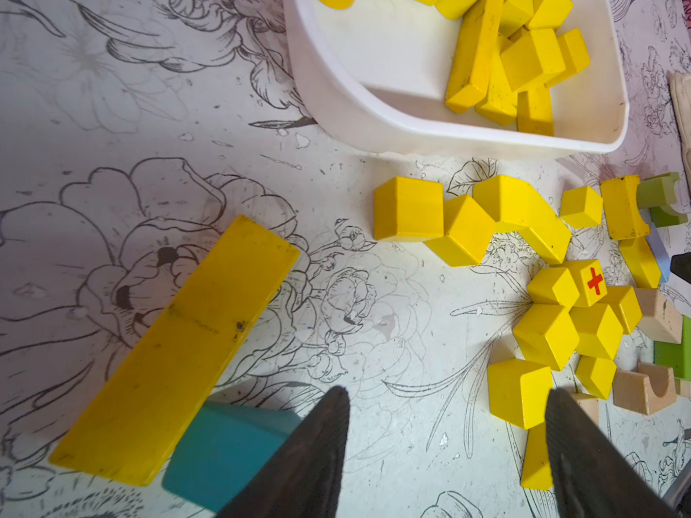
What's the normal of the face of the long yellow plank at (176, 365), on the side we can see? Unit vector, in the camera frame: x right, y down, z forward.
x=0.26, y=-0.08, z=-0.96

